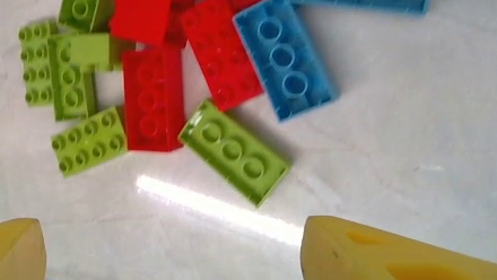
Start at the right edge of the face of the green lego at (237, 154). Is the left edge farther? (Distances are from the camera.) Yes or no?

Yes.

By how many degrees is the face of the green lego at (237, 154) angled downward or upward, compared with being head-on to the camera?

10° down.

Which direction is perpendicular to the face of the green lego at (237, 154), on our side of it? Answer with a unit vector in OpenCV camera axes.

(-0.31, 0.14, -0.94)

